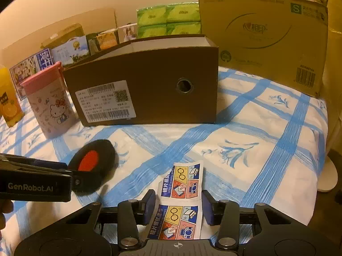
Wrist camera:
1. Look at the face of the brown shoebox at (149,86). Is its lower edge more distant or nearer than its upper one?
more distant
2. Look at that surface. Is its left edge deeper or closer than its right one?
deeper
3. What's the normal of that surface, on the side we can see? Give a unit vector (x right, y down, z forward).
x=-0.12, y=0.58, z=-0.81
